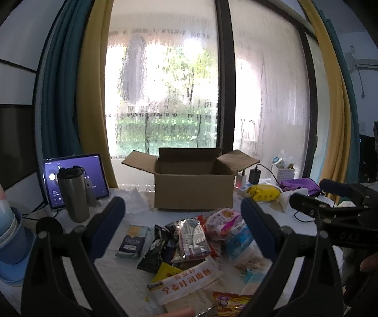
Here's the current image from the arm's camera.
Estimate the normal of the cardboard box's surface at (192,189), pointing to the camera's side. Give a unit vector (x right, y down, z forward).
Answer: x=0.14, y=-0.06, z=-0.99
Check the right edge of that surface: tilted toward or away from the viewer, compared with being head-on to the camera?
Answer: away
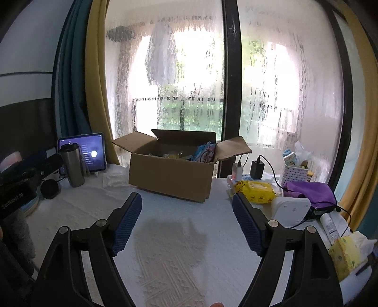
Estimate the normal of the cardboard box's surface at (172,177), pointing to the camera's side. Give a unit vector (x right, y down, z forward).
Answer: x=-0.19, y=0.00, z=-0.98
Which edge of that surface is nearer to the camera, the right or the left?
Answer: right
